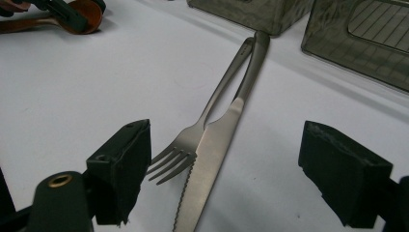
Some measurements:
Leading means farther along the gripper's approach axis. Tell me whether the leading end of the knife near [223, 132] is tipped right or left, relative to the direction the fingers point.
Right
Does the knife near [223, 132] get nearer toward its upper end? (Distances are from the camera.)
No
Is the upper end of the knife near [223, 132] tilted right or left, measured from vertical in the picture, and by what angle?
Right by 26 degrees
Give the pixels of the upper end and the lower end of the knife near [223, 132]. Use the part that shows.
[270, 34] and [174, 231]
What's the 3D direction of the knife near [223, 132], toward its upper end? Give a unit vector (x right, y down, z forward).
[0.43, -0.74, 0.52]
